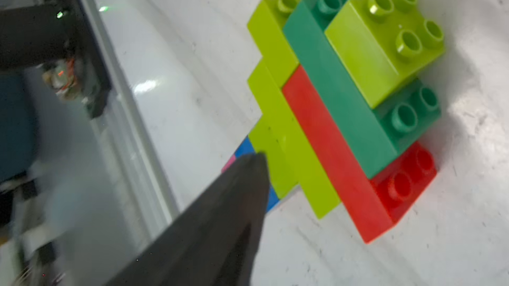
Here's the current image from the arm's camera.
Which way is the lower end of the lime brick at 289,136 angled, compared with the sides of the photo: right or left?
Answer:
right
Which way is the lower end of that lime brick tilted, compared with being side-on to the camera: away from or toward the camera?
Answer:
toward the camera
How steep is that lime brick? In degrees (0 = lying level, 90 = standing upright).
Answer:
1°
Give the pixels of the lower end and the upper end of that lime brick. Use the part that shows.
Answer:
330,211 and 252,66
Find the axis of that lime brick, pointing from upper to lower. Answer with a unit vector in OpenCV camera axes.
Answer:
[0.51, 0.84, -0.17]
